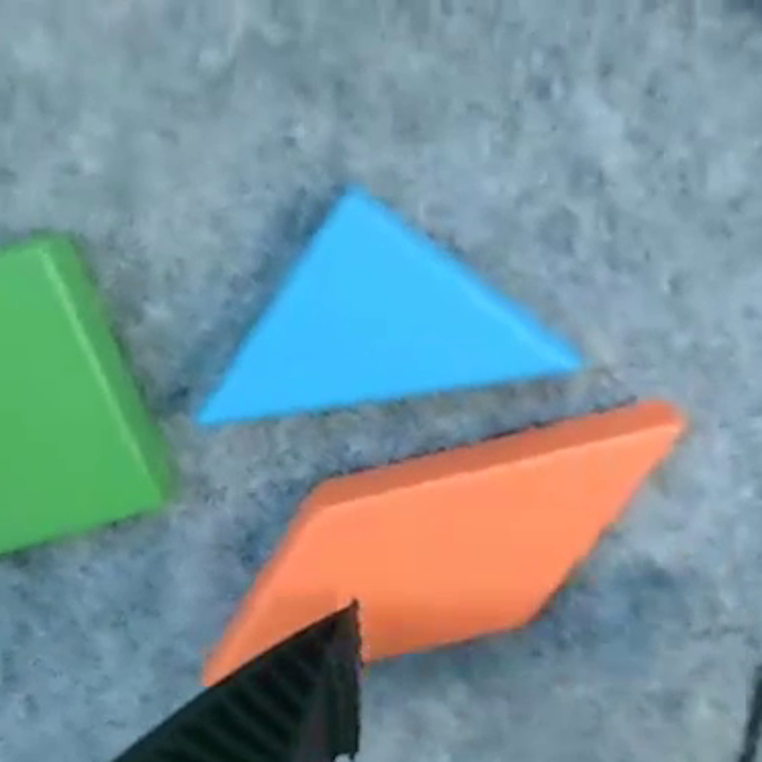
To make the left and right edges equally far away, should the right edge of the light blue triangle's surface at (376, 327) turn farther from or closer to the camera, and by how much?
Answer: Turn it farther from the camera by 2°.
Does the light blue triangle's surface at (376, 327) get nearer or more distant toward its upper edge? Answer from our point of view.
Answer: Nearer.
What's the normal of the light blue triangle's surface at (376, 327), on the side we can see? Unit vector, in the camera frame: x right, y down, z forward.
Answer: (-0.04, 0.32, -0.95)
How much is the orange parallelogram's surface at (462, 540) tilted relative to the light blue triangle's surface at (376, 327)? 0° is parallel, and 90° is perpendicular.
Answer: 2°.
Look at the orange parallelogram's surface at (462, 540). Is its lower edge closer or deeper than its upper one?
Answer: Deeper.
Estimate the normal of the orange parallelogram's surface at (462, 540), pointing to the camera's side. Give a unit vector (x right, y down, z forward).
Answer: (-0.01, 0.34, -0.94)
